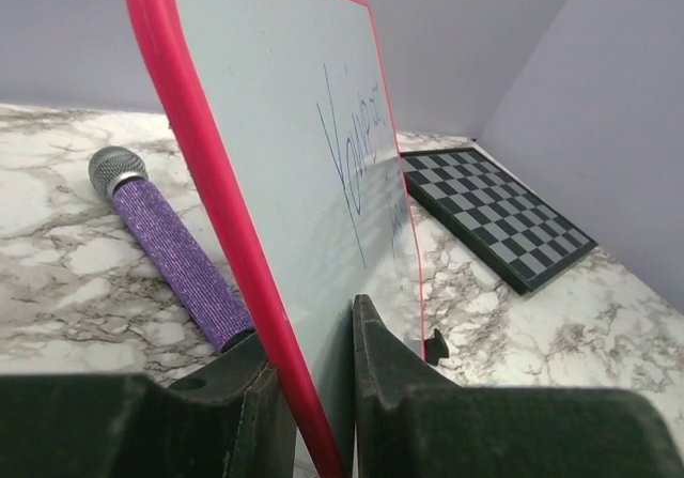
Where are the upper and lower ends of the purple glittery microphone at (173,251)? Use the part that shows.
(102,149) and (237,342)
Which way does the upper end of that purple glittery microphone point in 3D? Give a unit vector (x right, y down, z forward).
[-0.63, -0.71, 0.32]
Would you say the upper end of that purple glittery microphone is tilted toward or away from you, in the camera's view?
Away
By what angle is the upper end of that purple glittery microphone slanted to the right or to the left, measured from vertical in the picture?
35 degrees left
